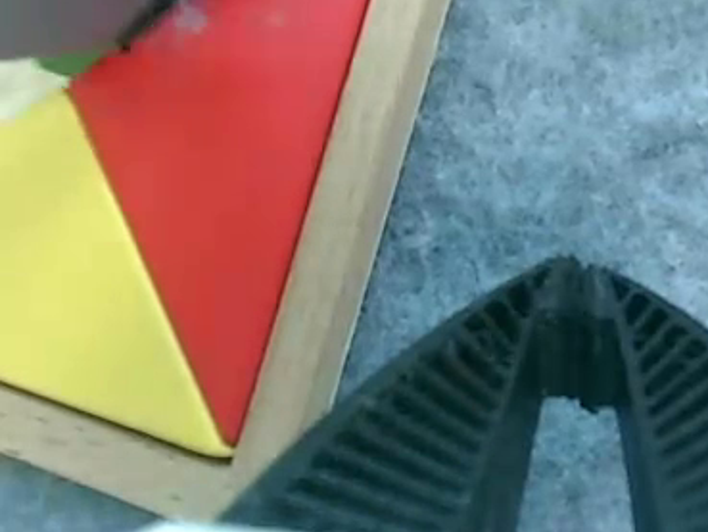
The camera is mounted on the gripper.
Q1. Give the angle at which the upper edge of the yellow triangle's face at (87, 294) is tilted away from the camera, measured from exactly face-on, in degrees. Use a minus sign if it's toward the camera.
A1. -2

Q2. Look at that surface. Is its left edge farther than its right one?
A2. yes

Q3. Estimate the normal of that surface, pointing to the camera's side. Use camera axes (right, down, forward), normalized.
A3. [-0.46, 0.02, -0.89]

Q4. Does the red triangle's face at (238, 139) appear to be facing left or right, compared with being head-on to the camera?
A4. left

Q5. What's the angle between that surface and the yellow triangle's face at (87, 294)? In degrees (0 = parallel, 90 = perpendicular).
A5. 2°

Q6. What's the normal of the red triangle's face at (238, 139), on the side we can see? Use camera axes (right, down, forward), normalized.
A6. [-0.44, 0.01, -0.90]

